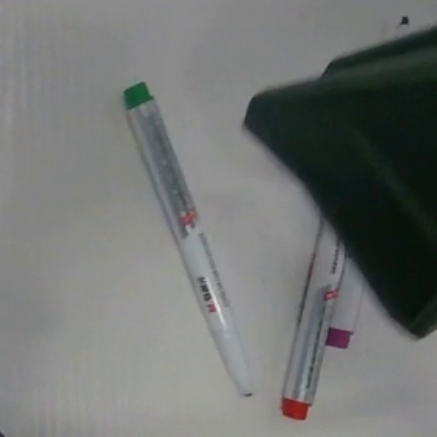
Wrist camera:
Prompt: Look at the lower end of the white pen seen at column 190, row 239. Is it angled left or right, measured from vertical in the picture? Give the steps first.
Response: Ends: lower column 248, row 394; upper column 131, row 87
Result: Right

